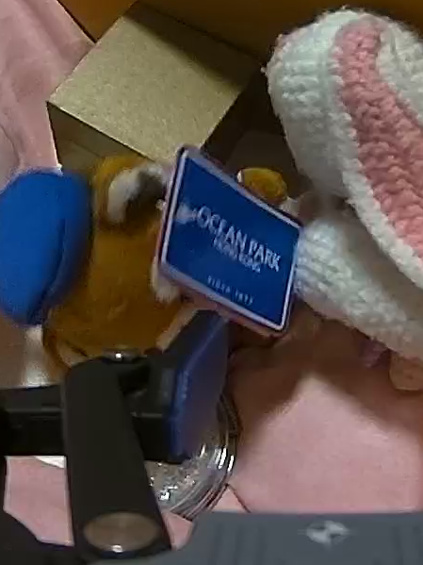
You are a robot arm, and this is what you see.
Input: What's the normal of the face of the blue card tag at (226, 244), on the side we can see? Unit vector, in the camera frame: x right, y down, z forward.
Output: (0.70, -0.01, -0.71)
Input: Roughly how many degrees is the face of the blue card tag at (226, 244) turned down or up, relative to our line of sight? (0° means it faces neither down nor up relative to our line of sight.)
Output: 4° up.
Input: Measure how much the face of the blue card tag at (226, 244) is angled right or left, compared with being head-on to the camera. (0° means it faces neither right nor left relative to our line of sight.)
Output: 46° right.
